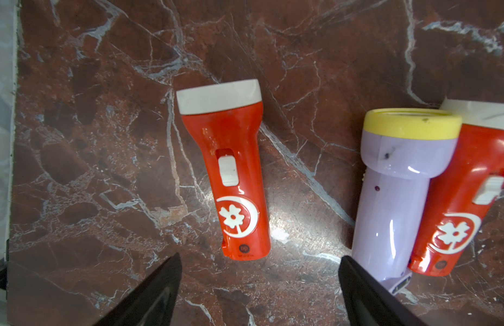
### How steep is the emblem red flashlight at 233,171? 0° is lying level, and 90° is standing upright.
9 degrees

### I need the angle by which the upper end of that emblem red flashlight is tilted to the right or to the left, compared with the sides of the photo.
to the left by 10 degrees

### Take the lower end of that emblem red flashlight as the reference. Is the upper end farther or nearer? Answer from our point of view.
nearer

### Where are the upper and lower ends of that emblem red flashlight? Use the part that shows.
217,83 and 249,261

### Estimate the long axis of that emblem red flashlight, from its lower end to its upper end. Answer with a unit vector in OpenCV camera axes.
(-0.12, -0.89, -0.44)

